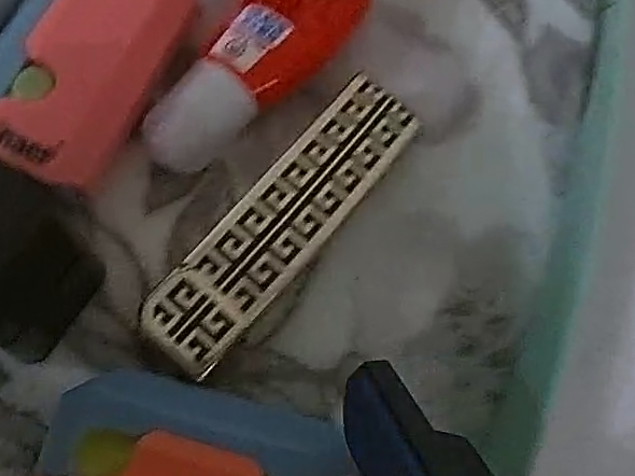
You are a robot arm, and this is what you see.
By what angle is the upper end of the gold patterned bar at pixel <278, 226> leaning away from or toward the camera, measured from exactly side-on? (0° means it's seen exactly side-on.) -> away by 19 deg
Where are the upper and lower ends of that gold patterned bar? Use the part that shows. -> <389, 91> and <163, 359>
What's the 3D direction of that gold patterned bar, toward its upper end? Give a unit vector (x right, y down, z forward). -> x=0.60, y=-0.73, z=0.32
